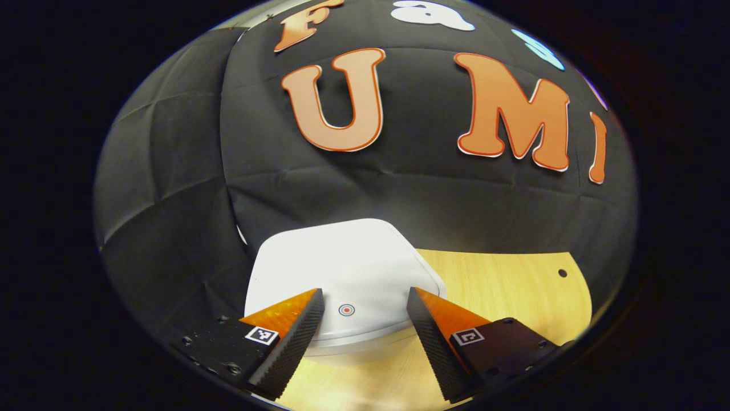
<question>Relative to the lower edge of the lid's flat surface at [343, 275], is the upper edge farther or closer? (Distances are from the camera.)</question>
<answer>Farther</answer>
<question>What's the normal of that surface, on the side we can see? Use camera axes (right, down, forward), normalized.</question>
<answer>(-0.02, -0.88, -0.48)</answer>
